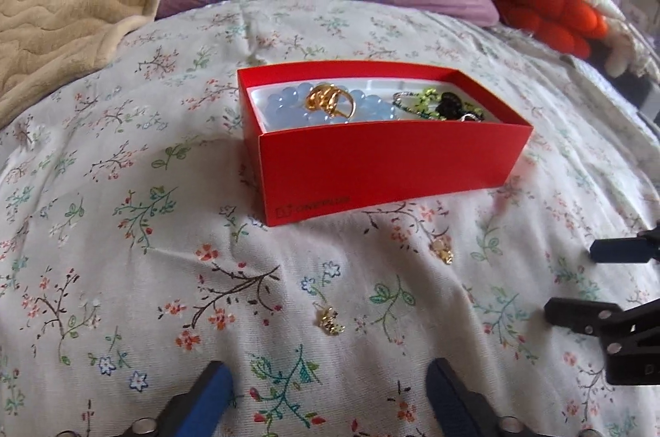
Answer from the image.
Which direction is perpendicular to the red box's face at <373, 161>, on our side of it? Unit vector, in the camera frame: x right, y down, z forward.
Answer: x=0.32, y=0.69, z=-0.65
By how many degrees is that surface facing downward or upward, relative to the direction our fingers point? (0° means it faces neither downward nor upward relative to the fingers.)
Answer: 42° down
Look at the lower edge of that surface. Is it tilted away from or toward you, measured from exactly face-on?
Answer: Away
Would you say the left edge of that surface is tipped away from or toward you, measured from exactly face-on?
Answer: Toward
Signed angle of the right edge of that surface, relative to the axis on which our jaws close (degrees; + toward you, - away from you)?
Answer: -19
